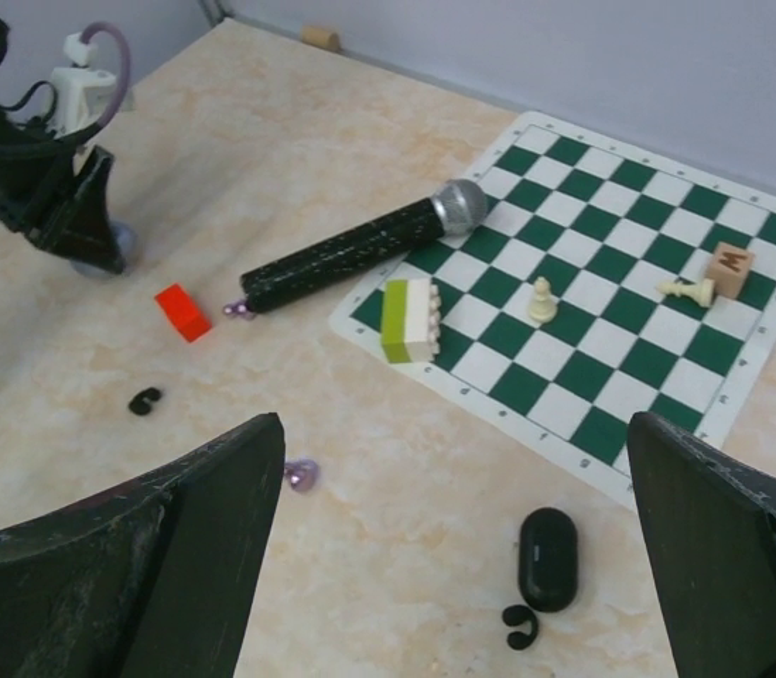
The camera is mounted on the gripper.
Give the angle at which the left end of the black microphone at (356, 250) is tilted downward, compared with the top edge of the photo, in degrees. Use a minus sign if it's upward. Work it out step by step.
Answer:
Ends: left (221, 306); right (485, 196)
Result: 23
